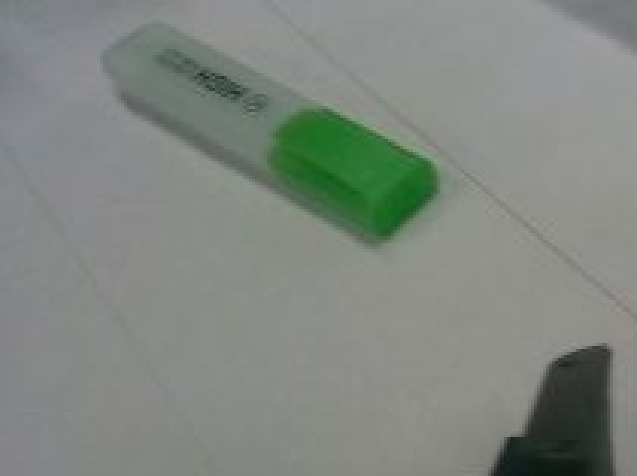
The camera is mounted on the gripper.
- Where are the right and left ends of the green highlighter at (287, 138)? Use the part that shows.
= (425, 211) and (108, 44)
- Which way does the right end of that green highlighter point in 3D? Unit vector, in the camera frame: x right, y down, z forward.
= (0.59, 0.37, -0.72)
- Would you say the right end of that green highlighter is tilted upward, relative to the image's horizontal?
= Nope.
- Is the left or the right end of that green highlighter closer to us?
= The right end.
